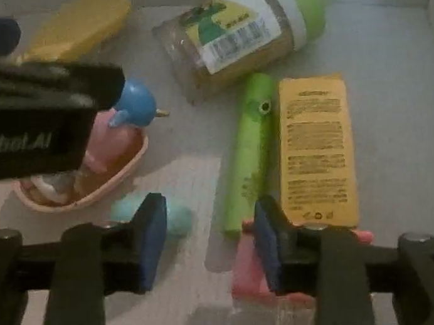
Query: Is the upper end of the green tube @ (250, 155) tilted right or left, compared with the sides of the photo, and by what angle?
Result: 9° right
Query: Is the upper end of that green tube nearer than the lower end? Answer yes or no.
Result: no
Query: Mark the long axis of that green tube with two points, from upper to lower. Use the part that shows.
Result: (263, 73) and (237, 237)
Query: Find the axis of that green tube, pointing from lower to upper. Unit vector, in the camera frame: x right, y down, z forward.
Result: x=0.17, y=-0.93, z=0.32
